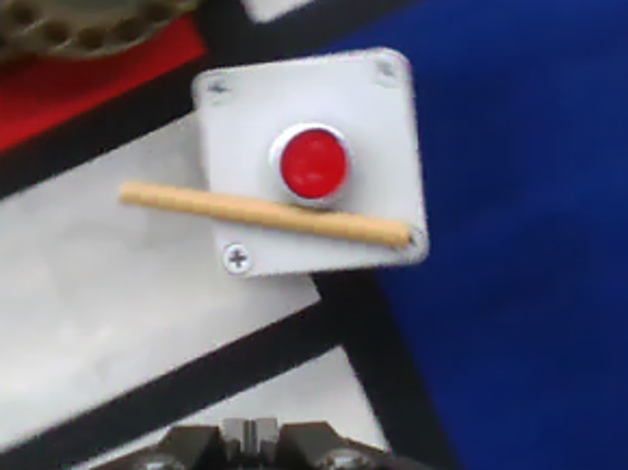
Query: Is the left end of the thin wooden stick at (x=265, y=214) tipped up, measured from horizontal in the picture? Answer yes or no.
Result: yes
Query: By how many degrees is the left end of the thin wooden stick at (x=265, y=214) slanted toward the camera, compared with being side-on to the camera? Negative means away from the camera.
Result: 0
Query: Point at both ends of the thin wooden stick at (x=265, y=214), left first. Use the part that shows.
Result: (x=120, y=190) and (x=411, y=237)
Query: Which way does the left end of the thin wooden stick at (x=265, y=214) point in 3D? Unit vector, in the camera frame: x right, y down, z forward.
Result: (-0.99, -0.16, -0.05)
